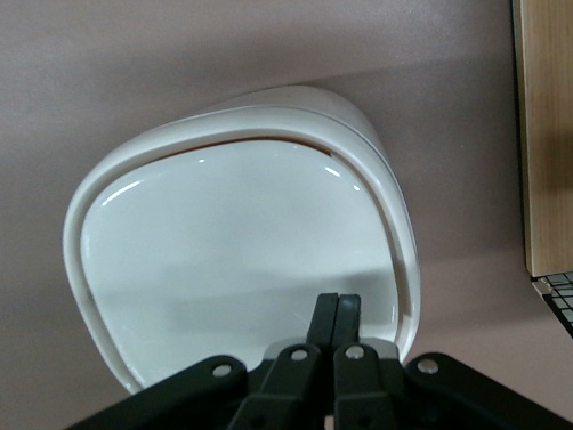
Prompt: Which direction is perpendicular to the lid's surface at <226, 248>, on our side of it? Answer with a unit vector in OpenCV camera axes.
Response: (-0.10, 0.37, -0.93)

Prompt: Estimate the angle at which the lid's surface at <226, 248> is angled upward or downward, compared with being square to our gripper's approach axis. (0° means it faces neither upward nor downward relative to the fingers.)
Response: 7 degrees downward

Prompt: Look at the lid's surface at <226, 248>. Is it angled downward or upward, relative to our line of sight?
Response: downward

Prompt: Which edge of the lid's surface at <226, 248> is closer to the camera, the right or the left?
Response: the right edge

